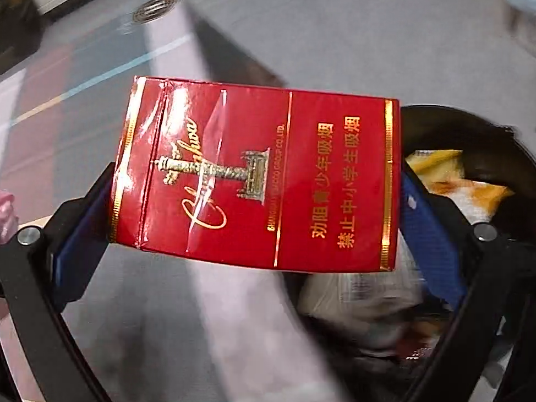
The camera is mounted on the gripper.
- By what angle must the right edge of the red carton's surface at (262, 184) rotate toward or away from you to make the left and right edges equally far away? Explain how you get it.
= Normal (right, down, forward): (0.00, -0.05, -1.00)
Result: Turn it 1° away from me
